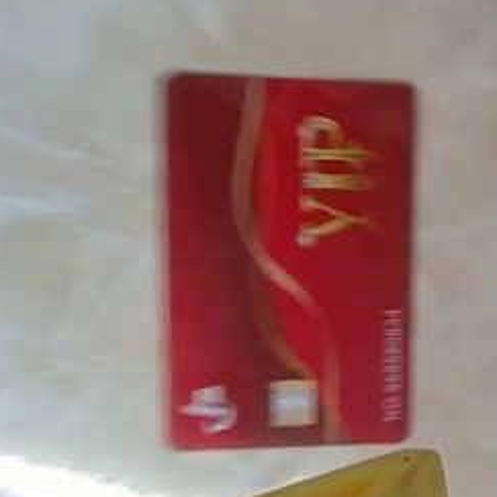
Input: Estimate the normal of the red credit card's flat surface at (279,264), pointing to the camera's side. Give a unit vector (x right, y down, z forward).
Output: [-0.24, 0.16, -0.96]
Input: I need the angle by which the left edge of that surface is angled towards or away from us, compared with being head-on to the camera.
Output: 12° away
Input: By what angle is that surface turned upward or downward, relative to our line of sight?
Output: 11° down
